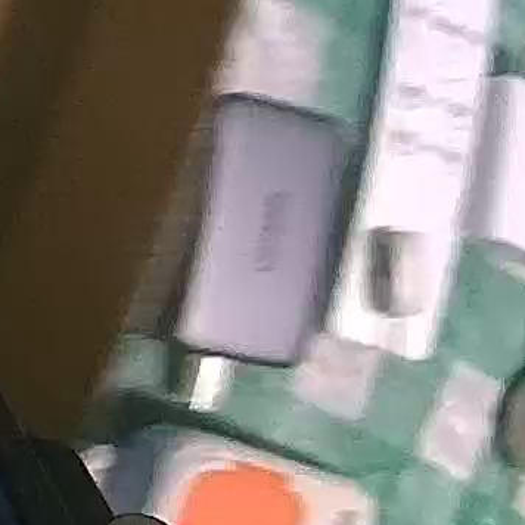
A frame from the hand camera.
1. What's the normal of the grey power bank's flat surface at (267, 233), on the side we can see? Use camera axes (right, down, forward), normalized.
(0.45, 0.06, -0.89)
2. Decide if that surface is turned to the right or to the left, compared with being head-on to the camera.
right
